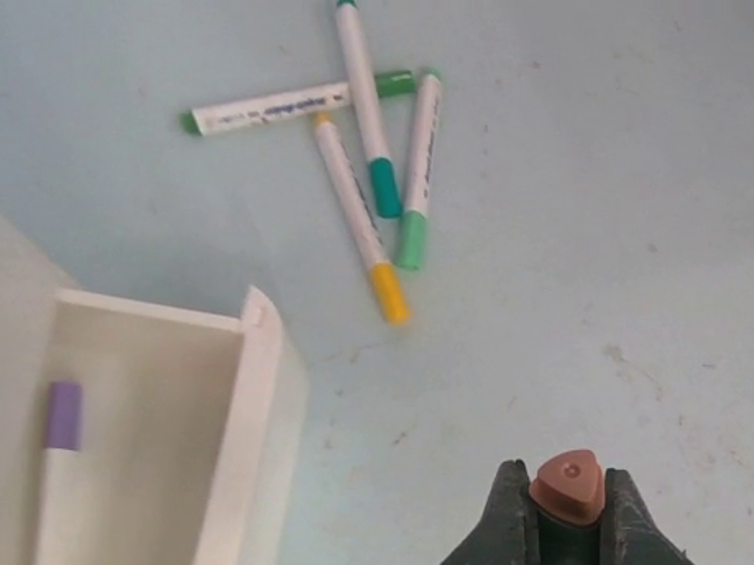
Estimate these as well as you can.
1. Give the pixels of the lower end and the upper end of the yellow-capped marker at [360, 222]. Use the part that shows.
[400, 322] and [317, 113]
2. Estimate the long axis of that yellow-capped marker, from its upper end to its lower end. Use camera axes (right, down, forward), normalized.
x=0.32, y=0.86, z=-0.39
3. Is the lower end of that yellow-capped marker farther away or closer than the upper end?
closer
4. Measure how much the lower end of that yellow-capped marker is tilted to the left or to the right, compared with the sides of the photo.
22° to the right
